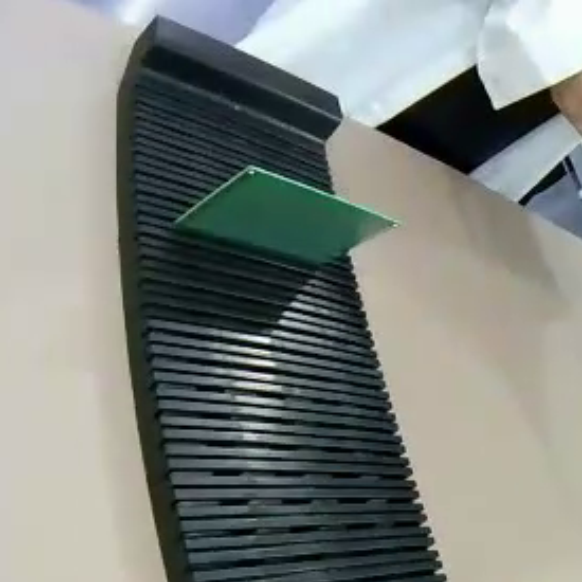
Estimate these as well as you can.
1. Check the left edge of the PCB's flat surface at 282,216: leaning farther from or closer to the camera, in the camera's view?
closer
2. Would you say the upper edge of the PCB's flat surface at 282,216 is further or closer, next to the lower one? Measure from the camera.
closer
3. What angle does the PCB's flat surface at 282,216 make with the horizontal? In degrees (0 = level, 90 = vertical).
81 deg
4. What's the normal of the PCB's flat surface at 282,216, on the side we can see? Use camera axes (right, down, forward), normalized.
x=0.10, y=0.90, z=-0.43
